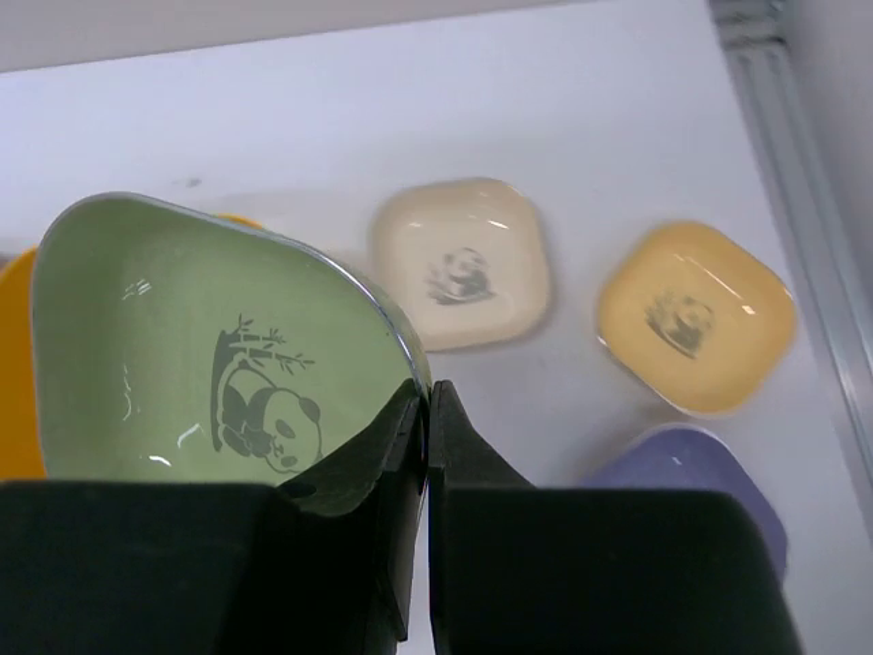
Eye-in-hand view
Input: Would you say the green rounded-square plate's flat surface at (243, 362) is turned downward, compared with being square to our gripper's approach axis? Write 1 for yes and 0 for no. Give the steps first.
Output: Normal (right, down, forward): x=-0.19, y=0.21, z=-0.96
Fingers: x=0.02, y=-0.77, z=0.64
Result: 0
